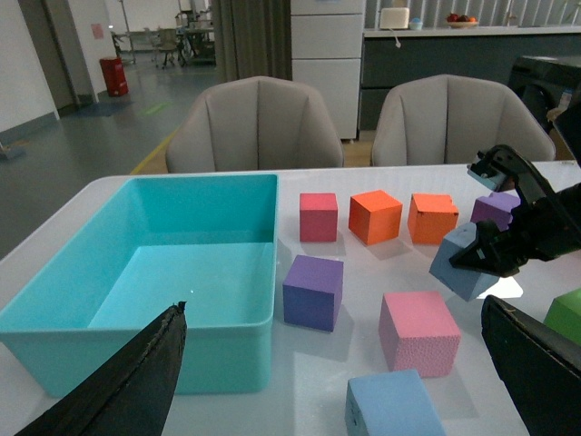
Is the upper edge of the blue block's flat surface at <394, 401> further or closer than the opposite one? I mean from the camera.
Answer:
further
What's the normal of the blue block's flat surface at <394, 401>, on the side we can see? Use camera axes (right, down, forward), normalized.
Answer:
(-0.01, -0.87, -0.49)
